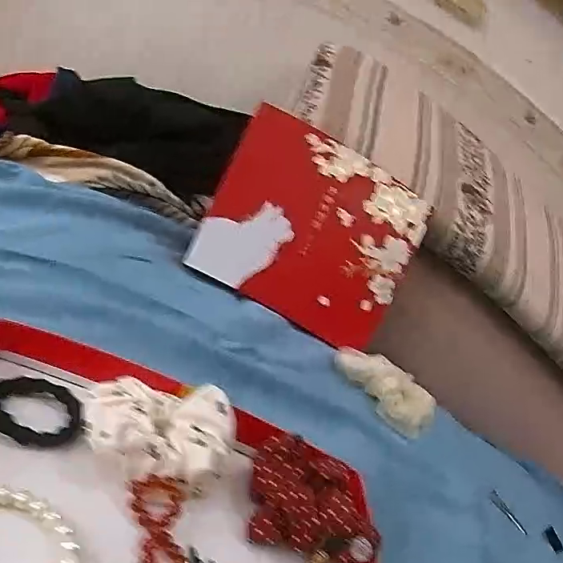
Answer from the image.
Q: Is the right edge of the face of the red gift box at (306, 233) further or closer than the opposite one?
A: Further
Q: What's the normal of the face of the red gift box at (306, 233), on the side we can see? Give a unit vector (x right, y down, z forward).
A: (0.20, 0.03, -0.98)
